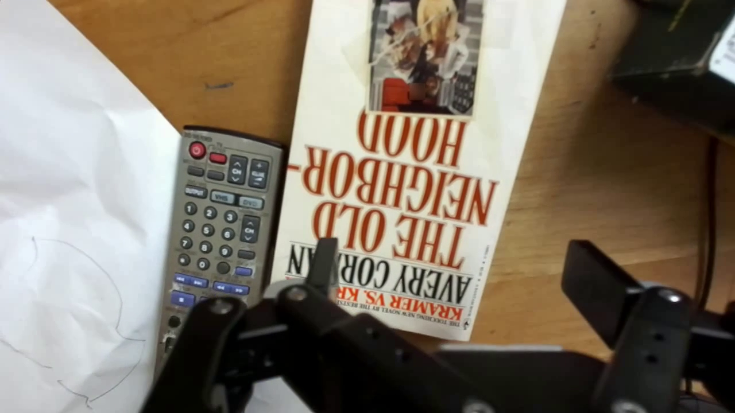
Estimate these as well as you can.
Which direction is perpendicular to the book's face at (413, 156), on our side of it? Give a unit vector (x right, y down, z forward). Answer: [-0.04, 0.25, -0.97]
